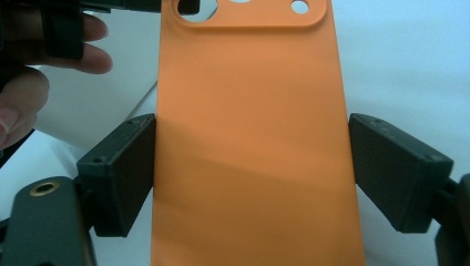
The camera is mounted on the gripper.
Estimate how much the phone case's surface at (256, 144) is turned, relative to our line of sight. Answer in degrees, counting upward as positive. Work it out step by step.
Normal (right, down, forward): x=-0.02, y=-0.18, z=-0.98
Result: 8
